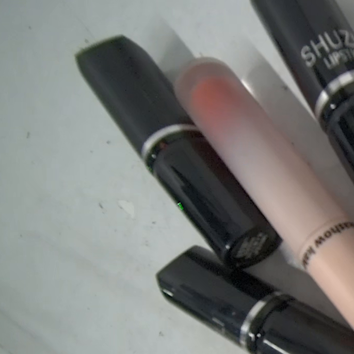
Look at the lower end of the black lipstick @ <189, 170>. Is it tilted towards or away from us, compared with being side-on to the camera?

towards

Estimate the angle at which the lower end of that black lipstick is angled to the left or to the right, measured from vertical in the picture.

right by 35°

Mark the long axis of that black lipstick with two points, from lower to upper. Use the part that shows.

<255, 263> and <98, 42>

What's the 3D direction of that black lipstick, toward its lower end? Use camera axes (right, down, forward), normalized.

x=0.40, y=0.70, z=-0.59

